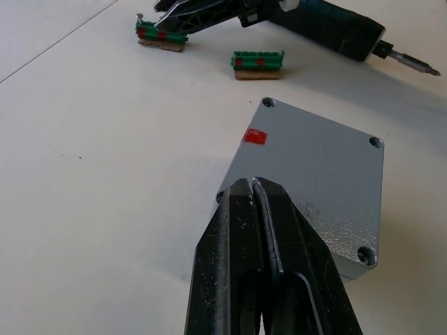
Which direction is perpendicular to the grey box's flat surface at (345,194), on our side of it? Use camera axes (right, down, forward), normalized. (0.28, -0.47, -0.83)
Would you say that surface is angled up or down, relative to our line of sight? up
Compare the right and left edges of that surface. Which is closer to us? the left edge
